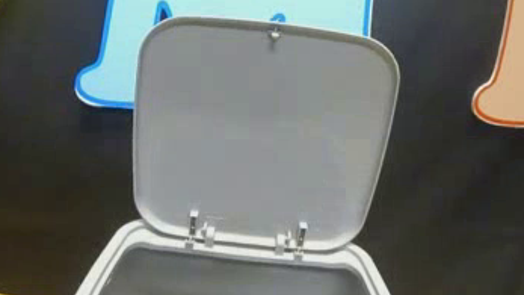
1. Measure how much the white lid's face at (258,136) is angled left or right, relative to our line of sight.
1 deg left
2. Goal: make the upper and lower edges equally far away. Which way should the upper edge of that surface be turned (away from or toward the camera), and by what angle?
turn it 17 deg away from the camera
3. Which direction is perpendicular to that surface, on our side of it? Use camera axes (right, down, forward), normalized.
x=-0.01, y=0.31, z=-0.95
